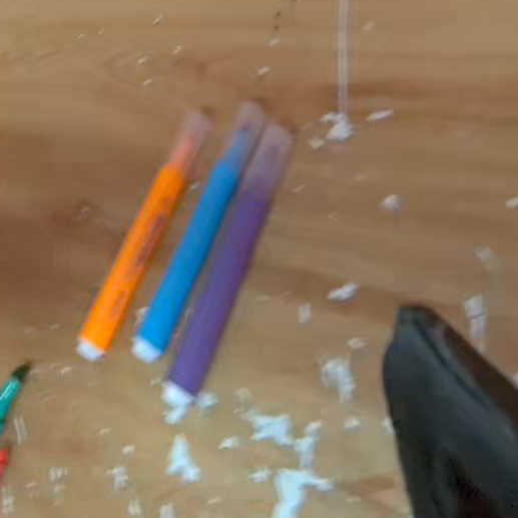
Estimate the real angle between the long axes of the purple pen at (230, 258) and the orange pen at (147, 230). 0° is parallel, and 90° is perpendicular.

3 degrees

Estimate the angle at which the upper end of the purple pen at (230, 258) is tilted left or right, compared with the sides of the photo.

21 degrees right

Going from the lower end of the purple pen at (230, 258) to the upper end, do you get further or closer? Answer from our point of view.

Further

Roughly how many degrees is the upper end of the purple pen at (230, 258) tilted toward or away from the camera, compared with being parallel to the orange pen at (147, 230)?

2 degrees away

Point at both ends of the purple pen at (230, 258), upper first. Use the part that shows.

(280, 125) and (174, 405)

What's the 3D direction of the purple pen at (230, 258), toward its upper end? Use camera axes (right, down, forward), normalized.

[0.40, -0.89, 0.21]

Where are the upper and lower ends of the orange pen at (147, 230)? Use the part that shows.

(203, 113) and (85, 358)

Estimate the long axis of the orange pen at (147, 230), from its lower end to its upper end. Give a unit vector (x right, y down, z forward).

[0.43, -0.88, 0.18]

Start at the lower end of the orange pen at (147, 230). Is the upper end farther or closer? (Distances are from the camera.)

Farther

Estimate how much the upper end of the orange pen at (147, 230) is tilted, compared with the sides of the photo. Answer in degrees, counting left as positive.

-26

